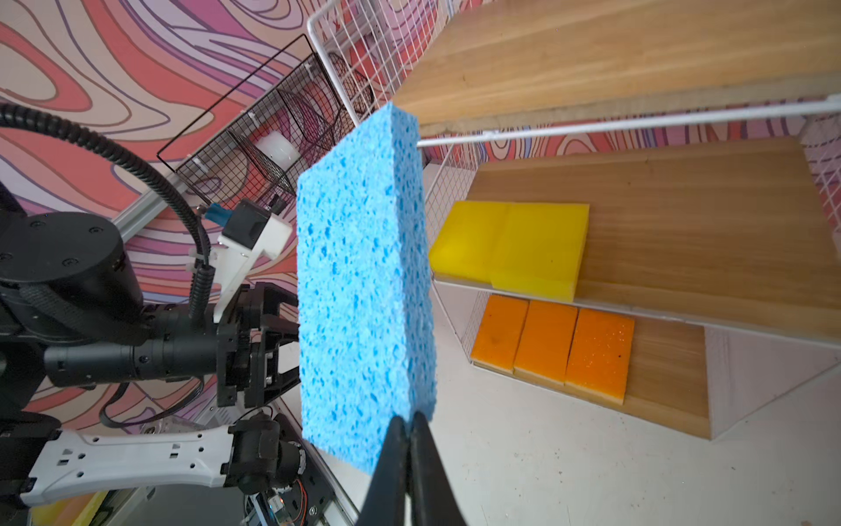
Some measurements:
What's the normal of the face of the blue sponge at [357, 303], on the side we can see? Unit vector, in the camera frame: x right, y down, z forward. (-0.65, -0.06, -0.76)
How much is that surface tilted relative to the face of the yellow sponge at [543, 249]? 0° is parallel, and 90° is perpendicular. 36°
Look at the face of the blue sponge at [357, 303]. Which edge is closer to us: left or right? the right edge
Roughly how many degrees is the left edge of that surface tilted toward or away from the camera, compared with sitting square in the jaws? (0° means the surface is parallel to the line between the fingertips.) away from the camera by 44°
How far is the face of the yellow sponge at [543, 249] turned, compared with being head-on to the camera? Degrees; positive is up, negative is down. 39
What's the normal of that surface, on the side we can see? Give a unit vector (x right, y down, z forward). (-0.36, -0.60, -0.72)
